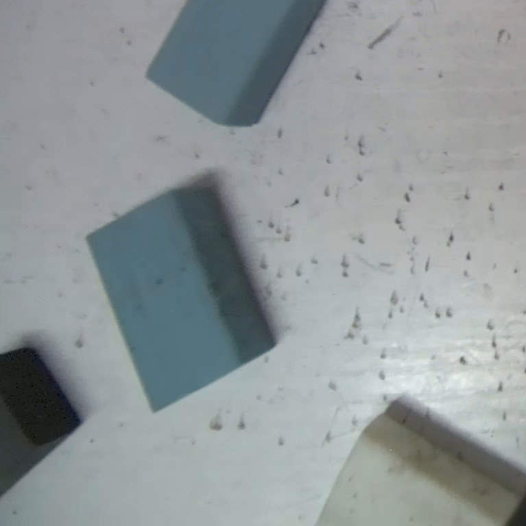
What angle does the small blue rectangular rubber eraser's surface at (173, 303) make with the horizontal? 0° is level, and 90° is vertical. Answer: 0 degrees.
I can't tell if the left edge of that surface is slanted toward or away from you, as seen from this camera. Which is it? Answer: Away.
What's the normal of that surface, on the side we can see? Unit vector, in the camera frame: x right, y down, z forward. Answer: (-0.66, 0.17, -0.73)
